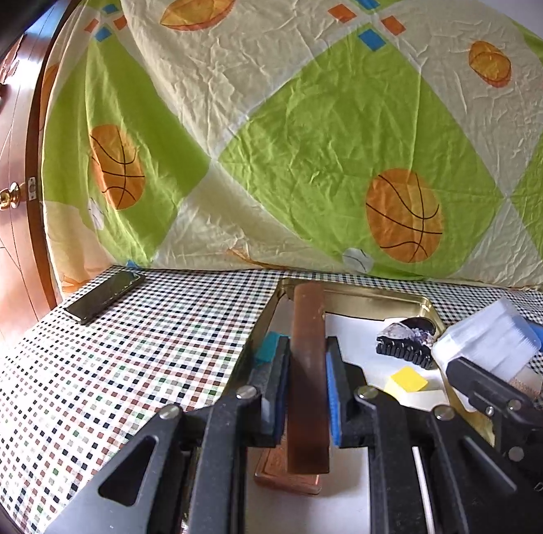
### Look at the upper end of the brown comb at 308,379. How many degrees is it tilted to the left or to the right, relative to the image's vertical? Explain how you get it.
Ends: upper 310,282; lower 306,475
Result: 1 degree right.

